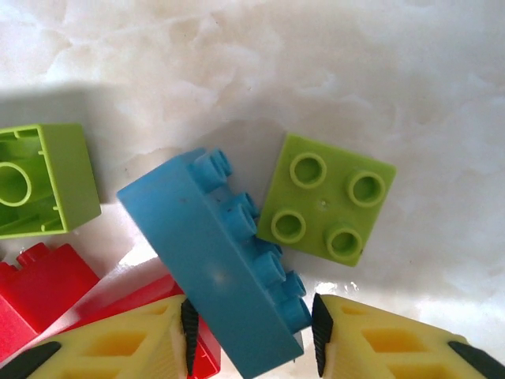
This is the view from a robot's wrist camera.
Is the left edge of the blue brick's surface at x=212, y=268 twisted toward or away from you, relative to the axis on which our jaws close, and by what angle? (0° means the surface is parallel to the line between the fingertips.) 2° away from me
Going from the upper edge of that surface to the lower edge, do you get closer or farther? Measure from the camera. Farther
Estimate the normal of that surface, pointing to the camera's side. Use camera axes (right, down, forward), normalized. x=-0.03, y=0.21, z=-0.98
